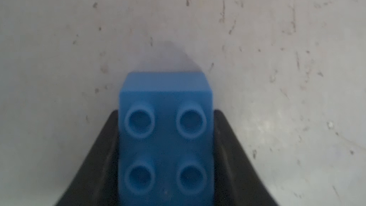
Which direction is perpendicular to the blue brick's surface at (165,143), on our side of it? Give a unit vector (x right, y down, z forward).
x=0.06, y=0.34, z=-0.94

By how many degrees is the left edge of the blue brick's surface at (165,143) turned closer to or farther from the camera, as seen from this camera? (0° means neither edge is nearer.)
0°

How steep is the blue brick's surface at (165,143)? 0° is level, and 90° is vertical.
4°

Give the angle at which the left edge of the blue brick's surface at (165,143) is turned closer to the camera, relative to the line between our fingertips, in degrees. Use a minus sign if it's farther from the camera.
1

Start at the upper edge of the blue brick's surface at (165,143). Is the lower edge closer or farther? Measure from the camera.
Farther

